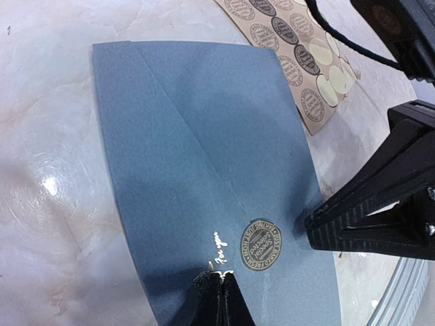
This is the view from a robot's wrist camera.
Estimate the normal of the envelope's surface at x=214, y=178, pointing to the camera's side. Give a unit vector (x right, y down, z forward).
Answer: x=0.46, y=-0.19, z=-0.87
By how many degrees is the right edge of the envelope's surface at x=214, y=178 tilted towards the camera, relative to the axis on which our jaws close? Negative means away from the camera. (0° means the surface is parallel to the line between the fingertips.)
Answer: -28
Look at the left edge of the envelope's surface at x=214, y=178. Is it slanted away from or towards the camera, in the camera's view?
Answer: Towards the camera.
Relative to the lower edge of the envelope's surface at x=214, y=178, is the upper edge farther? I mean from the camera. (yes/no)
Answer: Yes.
